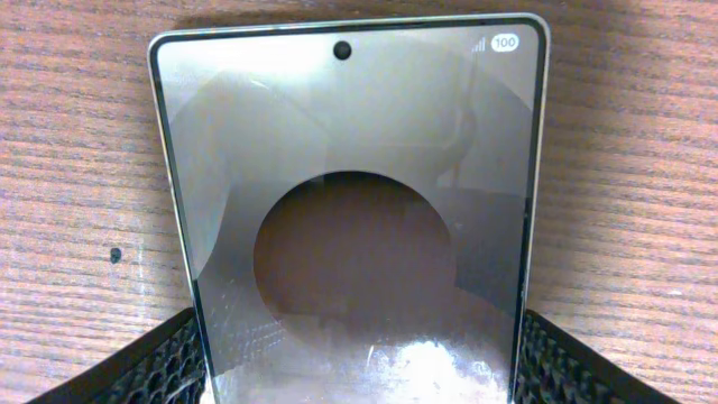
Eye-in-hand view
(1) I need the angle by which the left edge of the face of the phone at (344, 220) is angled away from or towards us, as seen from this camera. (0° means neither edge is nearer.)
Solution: Away by 4 degrees.
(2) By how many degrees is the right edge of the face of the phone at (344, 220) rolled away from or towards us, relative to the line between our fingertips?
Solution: Towards by 1 degree.
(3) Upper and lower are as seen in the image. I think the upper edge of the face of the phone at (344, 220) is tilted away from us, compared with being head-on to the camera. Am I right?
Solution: Nope.
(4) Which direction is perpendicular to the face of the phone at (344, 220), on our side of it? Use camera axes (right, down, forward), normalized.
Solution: [-0.02, 0.27, -0.96]
